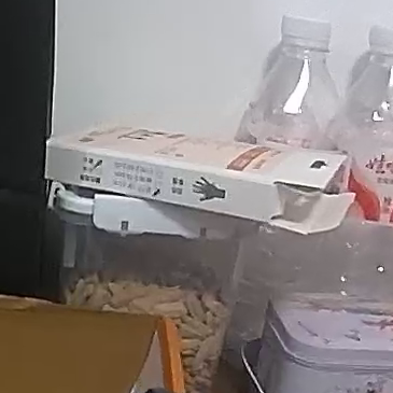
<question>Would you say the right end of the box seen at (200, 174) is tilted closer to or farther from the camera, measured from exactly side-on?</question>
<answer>closer</answer>
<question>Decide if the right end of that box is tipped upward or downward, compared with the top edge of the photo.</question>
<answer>down</answer>
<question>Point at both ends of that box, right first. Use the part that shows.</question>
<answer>(352, 201) and (47, 149)</answer>
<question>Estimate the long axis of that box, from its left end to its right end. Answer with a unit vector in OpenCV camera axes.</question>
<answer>(0.97, 0.17, -0.19)</answer>
